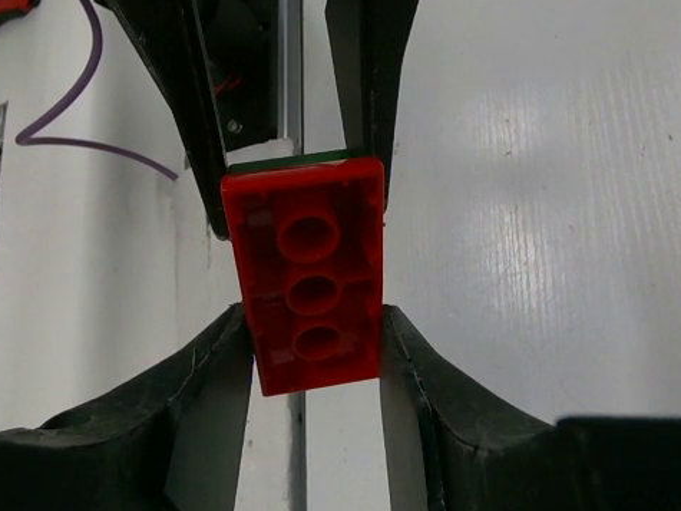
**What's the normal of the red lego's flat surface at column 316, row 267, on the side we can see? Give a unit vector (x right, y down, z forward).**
[0.14, 0.60, -0.79]

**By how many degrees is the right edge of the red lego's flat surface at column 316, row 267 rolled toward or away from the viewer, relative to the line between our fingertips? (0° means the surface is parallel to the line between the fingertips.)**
away by 8 deg

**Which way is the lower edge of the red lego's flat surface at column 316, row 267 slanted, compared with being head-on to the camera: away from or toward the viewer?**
away

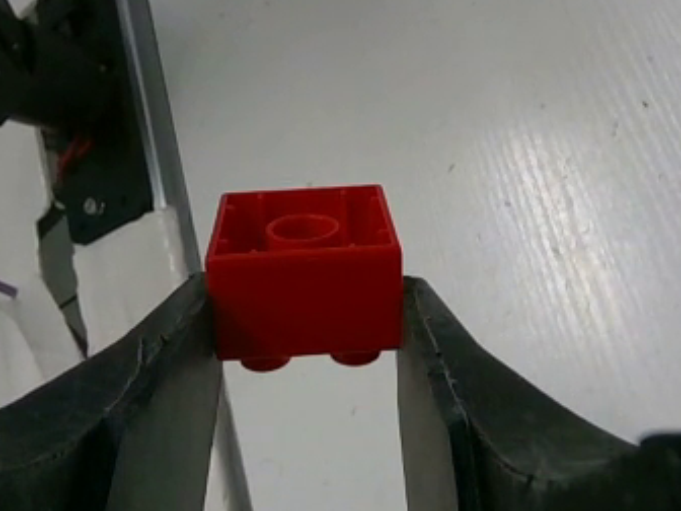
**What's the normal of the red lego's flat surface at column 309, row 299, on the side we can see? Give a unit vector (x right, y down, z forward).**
[0.01, 0.38, -0.92]

